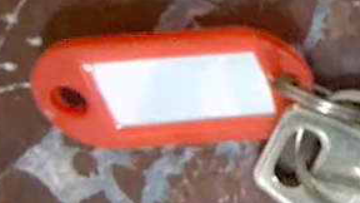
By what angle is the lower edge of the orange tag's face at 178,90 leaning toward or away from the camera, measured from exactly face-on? away by 31°
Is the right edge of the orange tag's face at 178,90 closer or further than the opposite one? closer
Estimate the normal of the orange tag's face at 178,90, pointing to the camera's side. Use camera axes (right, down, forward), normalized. [-0.37, 0.49, -0.79]
